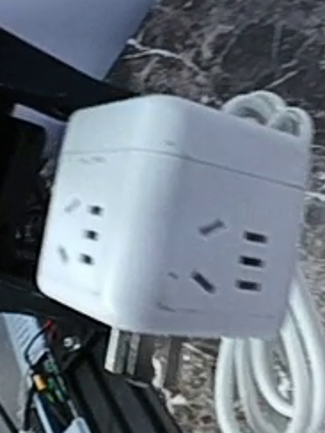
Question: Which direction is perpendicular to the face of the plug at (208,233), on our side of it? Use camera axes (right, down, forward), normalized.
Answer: [0.46, 0.04, -0.89]

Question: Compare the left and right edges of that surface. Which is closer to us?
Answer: The left edge.

